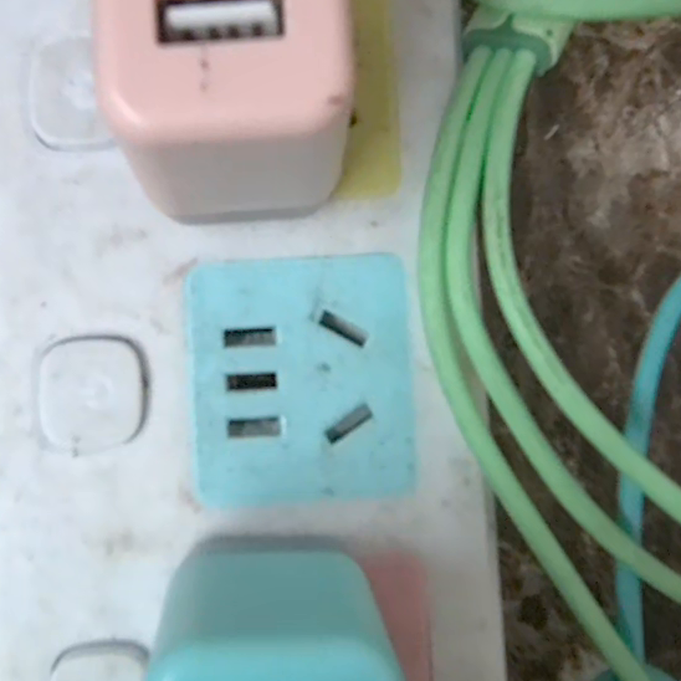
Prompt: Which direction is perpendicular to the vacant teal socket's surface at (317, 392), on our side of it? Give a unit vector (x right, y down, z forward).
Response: x=0.10, y=0.00, z=-0.99

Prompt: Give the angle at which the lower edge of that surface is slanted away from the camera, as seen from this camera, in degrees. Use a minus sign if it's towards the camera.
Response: 3

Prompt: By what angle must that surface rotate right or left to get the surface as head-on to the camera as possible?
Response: Turn it 4° left

